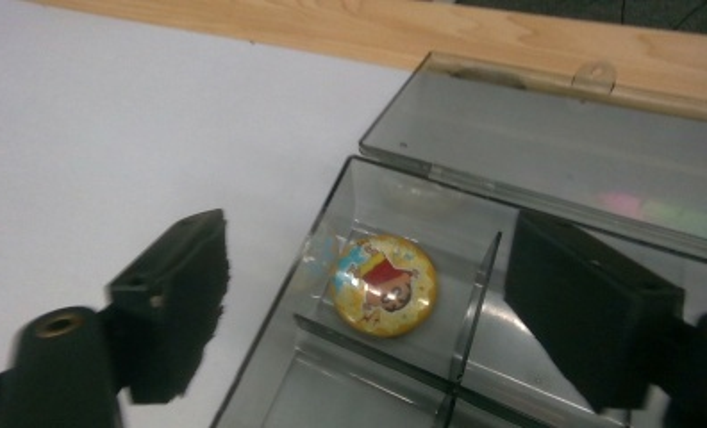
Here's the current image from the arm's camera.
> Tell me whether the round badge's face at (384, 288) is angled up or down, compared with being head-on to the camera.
Up.
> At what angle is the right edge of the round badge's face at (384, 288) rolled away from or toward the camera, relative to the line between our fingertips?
5° toward.
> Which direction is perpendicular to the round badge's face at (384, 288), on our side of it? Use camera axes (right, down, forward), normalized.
[-0.03, -0.52, -0.85]
